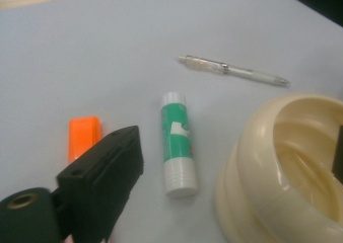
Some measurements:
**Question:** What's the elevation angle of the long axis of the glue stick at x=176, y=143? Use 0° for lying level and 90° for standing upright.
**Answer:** 1°

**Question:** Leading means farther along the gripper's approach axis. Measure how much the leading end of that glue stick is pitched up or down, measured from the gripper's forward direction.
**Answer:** up by 40°

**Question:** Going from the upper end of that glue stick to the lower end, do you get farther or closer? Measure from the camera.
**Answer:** closer

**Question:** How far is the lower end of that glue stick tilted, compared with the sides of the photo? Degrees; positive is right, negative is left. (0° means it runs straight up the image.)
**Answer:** 5

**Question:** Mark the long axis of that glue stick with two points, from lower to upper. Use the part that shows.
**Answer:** x=181, y=197 and x=172, y=92

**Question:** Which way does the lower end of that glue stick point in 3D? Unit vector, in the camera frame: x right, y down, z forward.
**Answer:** (0.06, 0.83, -0.55)

